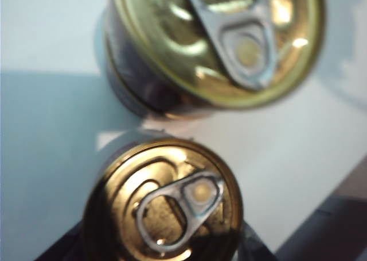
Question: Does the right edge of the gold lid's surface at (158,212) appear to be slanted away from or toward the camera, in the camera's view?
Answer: Away.

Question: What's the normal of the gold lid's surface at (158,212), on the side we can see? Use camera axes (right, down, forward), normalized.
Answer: [0.25, -0.03, -0.97]

